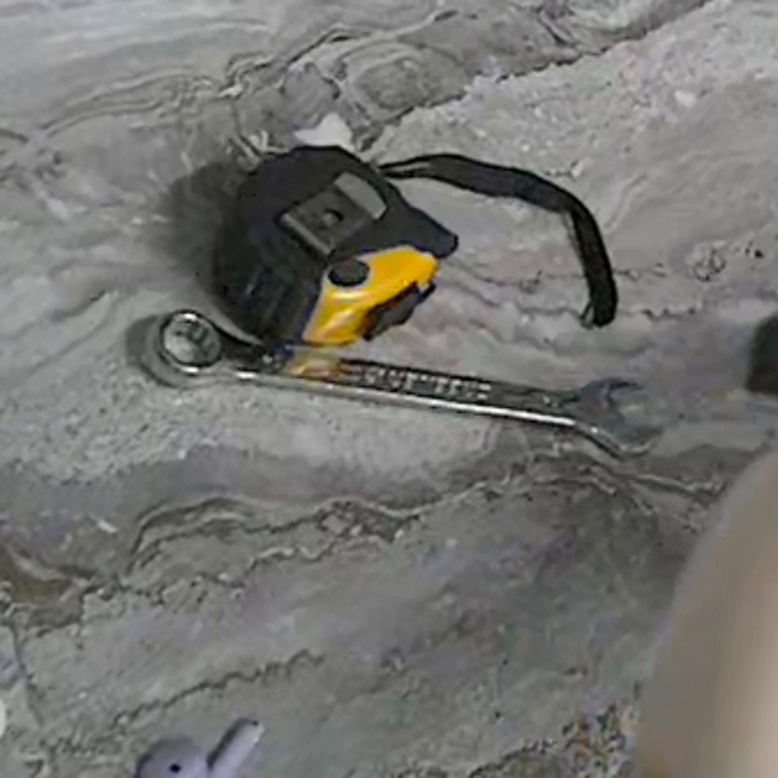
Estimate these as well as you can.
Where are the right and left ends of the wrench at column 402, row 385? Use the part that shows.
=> column 649, row 423 and column 132, row 342
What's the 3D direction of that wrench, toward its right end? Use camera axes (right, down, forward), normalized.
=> [0.94, 0.16, 0.31]
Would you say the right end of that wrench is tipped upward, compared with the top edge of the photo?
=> No.
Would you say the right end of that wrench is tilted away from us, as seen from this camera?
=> Yes.
